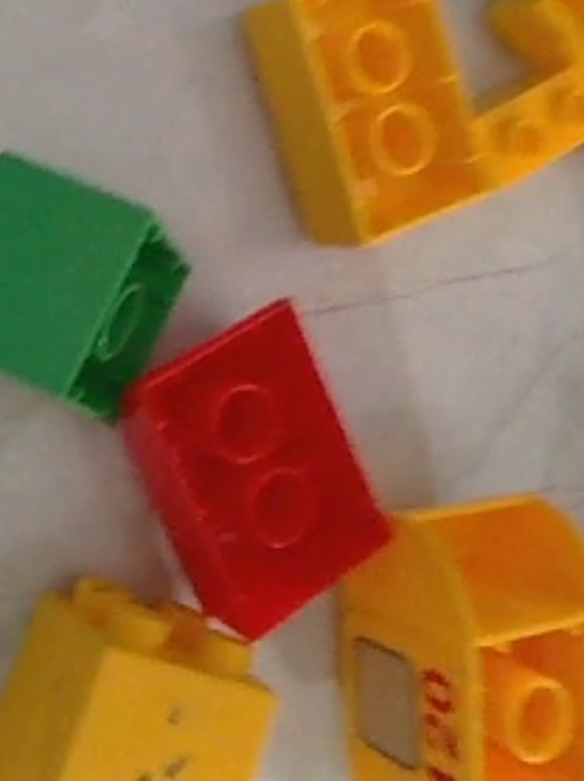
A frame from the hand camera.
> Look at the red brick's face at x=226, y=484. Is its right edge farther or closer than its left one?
Farther.
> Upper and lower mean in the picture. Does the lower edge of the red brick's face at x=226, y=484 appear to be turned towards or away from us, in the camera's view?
Away.
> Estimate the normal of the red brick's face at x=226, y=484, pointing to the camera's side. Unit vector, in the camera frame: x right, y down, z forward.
(0.42, 0.10, -0.90)
